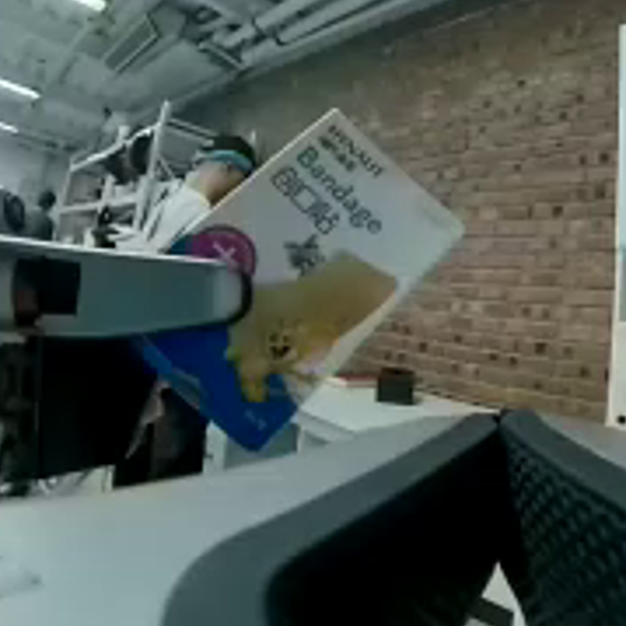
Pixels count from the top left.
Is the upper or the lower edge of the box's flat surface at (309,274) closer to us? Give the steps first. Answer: Normal (right, down, forward): [0.02, -0.10, -0.99]
Result: The lower edge
